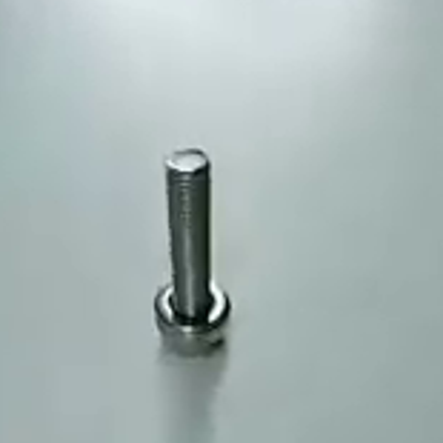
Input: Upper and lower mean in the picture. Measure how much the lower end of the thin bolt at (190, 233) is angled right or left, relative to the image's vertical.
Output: right by 1°
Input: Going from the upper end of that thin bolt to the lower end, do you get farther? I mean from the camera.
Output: yes
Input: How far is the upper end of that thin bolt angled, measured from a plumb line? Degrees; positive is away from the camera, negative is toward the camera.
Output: -1
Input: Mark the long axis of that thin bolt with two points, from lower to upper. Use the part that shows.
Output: (191, 318) and (188, 149)
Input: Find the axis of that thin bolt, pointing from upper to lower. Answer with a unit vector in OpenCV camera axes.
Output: x=-0.03, y=0.74, z=0.67
